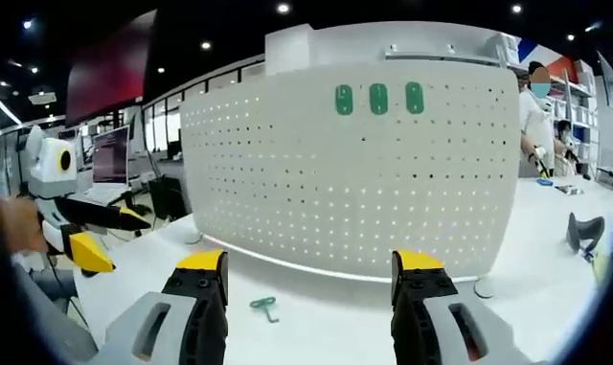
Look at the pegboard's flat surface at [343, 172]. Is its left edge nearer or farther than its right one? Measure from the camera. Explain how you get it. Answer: Normal (right, down, forward): [-0.39, 0.27, -0.88]
Result: farther
